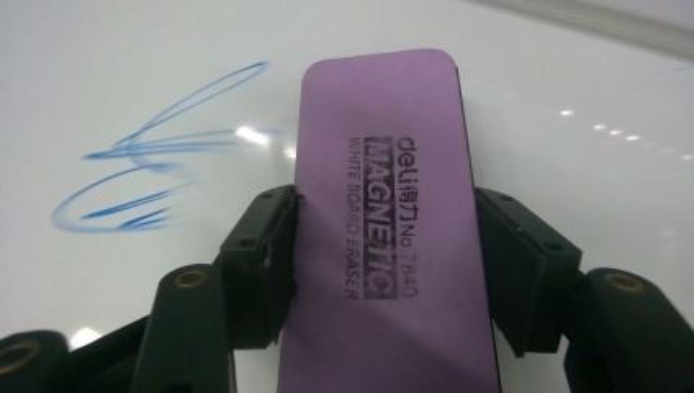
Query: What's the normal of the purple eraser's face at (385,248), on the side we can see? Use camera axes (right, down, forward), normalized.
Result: (-0.14, -0.32, -0.94)
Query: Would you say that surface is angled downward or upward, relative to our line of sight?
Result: up
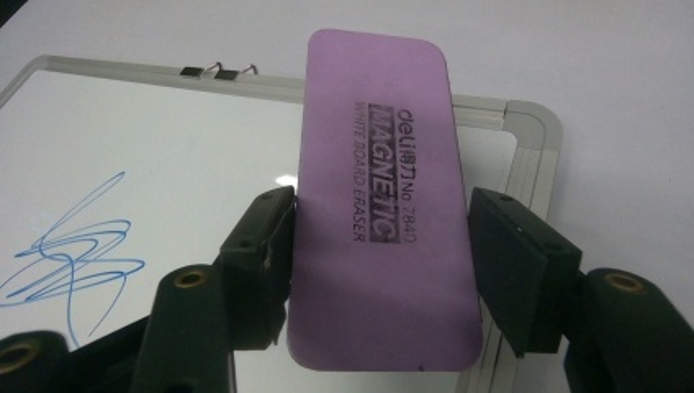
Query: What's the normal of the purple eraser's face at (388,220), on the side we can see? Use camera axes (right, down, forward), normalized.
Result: (0.06, -0.37, -0.93)
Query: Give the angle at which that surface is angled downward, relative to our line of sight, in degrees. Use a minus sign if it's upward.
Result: -18
